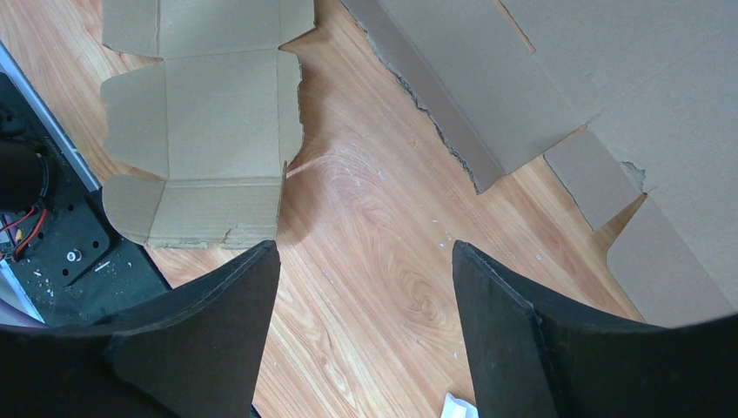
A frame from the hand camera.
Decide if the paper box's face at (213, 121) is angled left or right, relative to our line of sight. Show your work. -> Normal (right, down, forward): [-0.17, 0.02, -0.99]
Result: left
